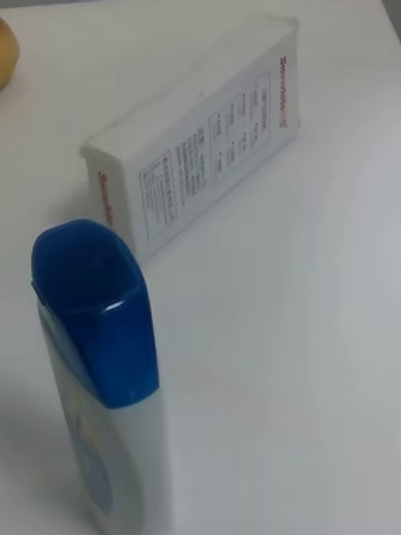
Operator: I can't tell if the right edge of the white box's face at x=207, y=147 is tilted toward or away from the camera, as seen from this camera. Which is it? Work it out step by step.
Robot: Normal (right, down, forward): (0.76, 0.45, -0.47)
Result: away from the camera
